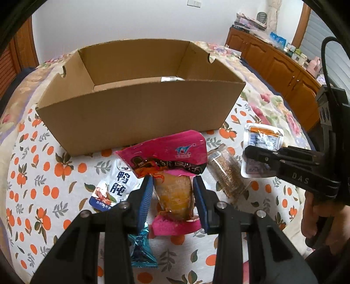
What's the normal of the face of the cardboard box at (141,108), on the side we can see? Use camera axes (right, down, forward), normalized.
(0.32, 0.83, -0.45)
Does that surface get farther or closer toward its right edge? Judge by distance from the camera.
Farther.
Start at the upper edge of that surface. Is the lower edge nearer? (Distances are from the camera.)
No.
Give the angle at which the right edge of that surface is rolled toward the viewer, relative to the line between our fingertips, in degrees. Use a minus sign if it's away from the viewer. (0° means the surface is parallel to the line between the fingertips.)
-18
